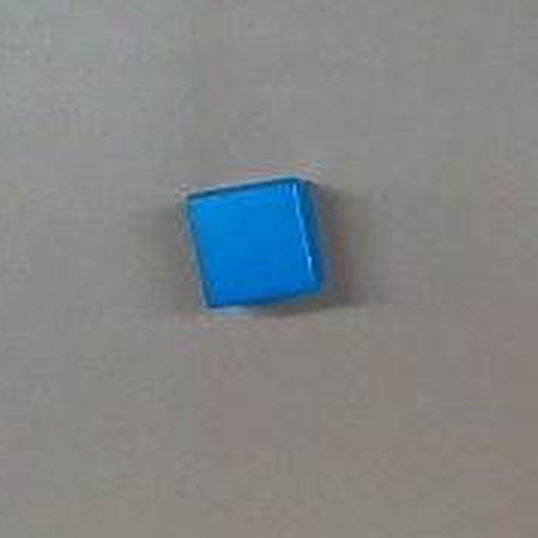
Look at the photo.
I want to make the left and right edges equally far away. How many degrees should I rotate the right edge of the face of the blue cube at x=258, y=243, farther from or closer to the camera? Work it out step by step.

Normal (right, down, forward): [-0.16, 0.11, -0.98]
Result: turn it farther from the camera by 10°

